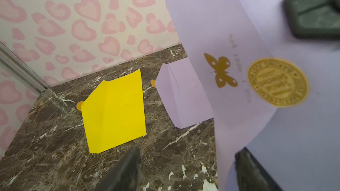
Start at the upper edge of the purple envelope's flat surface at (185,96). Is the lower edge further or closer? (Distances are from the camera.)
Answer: Closer
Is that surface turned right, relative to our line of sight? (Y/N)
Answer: N
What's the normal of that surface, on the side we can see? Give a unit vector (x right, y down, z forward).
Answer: [-0.26, -0.60, -0.76]
